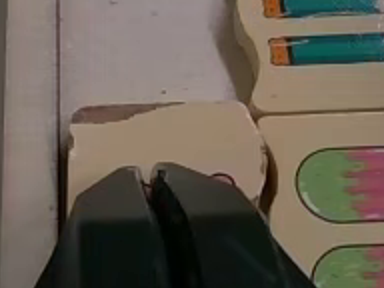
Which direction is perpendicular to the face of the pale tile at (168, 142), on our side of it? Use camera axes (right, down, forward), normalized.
(0.07, -0.49, -0.87)
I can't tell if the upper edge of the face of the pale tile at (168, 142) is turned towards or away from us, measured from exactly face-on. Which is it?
Away.
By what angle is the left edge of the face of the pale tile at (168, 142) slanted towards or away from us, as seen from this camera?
3° towards.
